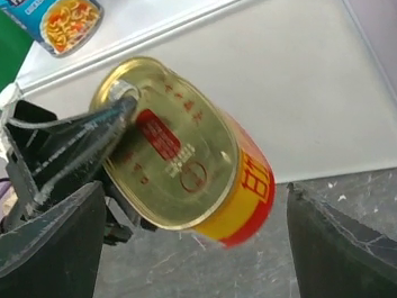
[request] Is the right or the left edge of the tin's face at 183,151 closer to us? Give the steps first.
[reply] Normal (right, down, forward): (-0.60, -0.38, -0.71)
Result: right
